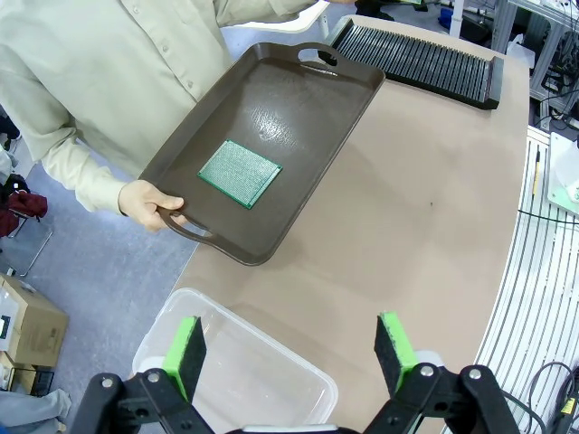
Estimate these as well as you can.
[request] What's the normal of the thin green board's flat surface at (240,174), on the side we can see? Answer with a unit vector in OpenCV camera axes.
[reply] x=-0.26, y=-0.39, z=-0.88
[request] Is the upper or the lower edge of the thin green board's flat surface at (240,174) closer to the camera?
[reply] The lower edge.
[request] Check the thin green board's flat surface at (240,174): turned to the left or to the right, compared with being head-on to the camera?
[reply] To the left.
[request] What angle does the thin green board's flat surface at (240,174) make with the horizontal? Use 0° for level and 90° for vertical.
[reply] 5°.
